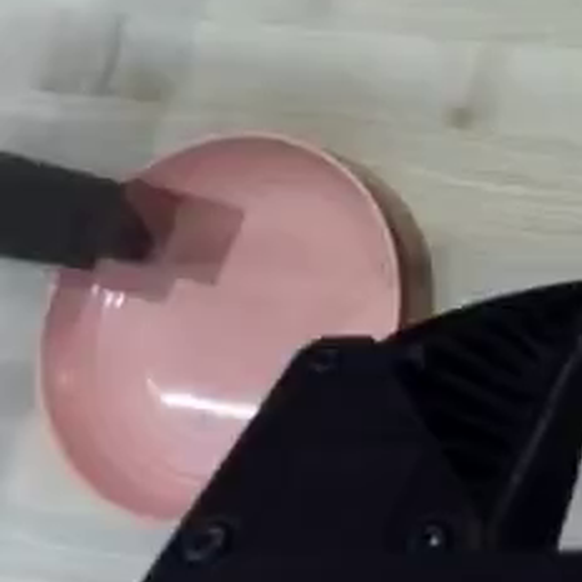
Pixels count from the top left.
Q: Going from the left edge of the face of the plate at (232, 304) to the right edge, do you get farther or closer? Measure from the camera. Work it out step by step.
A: Normal (right, down, forward): (-0.57, -0.12, -0.81)
Result: closer
